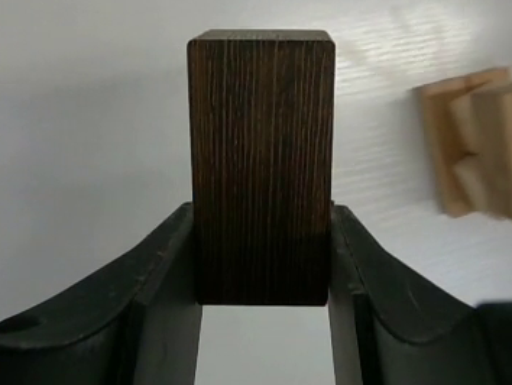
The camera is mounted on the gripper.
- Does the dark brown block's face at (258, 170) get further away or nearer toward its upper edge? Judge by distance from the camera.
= Nearer.
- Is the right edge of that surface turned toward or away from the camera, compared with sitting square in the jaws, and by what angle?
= 1° away from the camera.
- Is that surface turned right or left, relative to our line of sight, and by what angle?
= 2° left.
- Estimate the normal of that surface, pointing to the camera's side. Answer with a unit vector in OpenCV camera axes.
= x=-0.04, y=0.38, z=-0.92
